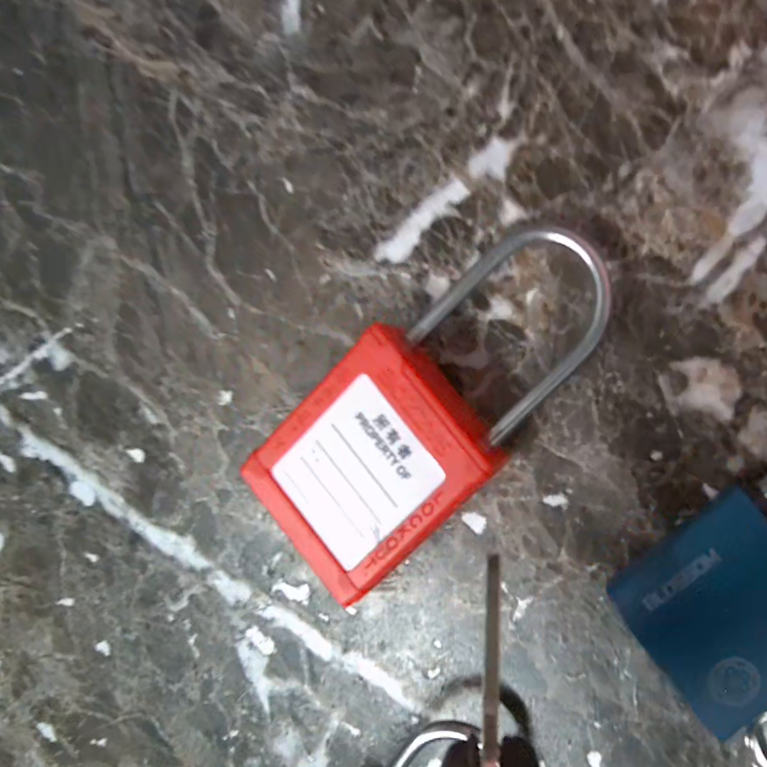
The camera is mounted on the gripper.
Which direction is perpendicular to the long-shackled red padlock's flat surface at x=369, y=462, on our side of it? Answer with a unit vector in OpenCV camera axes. x=-0.37, y=0.02, z=-0.93
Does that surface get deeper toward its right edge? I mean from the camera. Nope.
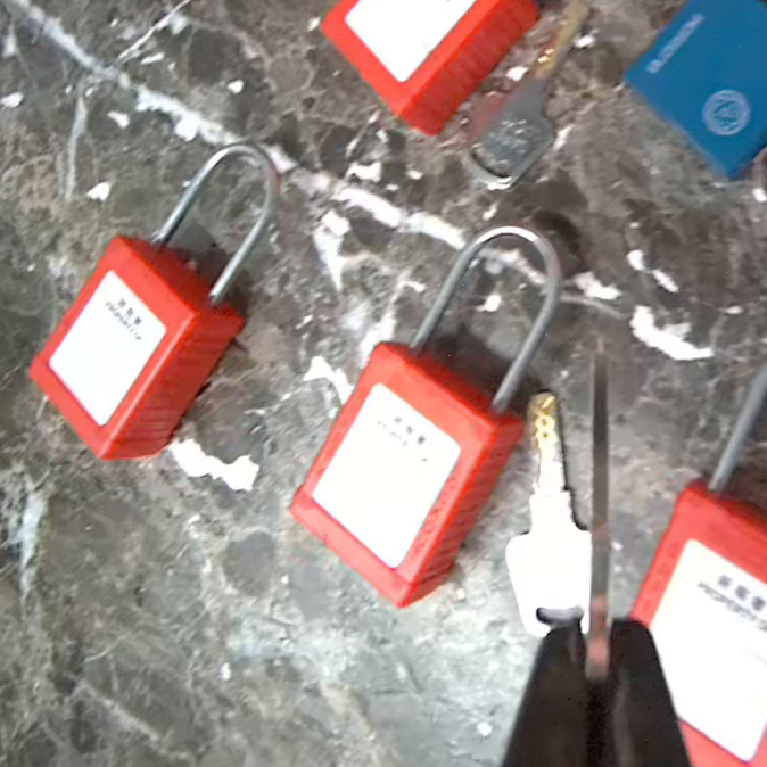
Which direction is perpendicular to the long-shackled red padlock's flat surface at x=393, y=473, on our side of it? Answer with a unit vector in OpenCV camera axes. x=-0.50, y=-0.02, z=-0.87
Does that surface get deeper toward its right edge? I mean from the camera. Nope.
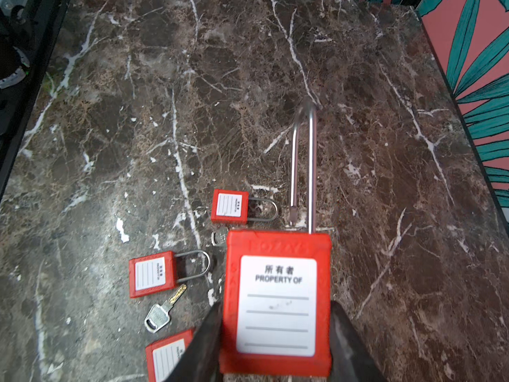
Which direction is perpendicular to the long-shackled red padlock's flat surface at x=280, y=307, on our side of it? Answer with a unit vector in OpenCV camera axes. x=-0.07, y=-0.08, z=-0.99
